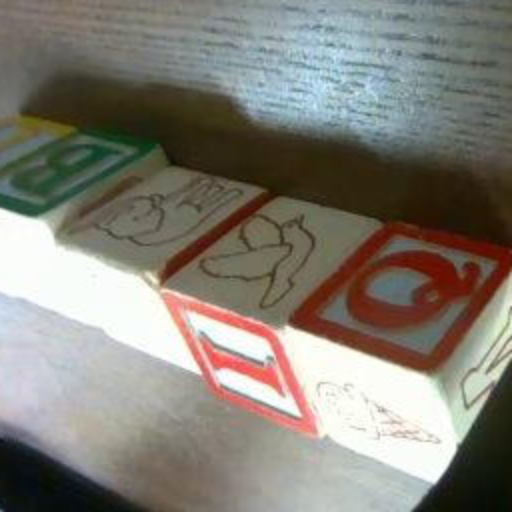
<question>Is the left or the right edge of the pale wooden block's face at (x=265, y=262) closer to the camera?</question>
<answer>the right edge</answer>
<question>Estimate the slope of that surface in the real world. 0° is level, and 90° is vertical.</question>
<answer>89°</answer>
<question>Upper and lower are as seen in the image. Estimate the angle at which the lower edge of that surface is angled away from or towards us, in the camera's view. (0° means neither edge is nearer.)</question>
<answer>towards us by 52°</answer>
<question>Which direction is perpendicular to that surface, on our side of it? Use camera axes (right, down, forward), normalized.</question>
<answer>x=-0.31, y=-0.76, z=-0.58</answer>
